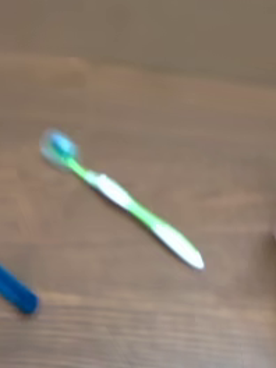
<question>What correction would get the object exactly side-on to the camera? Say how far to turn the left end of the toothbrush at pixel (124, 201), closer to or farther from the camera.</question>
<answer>Turn it 35 degrees closer to the camera.</answer>
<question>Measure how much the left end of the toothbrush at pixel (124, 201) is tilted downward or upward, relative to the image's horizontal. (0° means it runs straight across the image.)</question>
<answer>37 degrees up.</answer>
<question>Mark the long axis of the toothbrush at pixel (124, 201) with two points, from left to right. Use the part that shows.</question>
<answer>(40, 137) and (206, 263)</answer>
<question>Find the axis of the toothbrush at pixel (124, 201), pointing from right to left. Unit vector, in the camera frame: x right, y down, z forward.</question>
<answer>x=-0.68, y=-0.49, z=0.55</answer>
